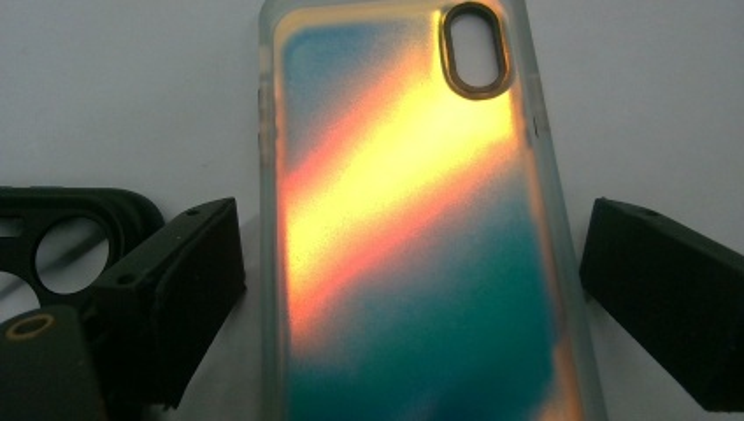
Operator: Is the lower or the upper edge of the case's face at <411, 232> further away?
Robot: The upper edge.
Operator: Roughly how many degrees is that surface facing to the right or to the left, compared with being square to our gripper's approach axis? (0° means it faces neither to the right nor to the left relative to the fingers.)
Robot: To the left by 1°.
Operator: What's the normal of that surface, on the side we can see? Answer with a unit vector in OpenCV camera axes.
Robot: x=-0.02, y=-0.23, z=-0.97
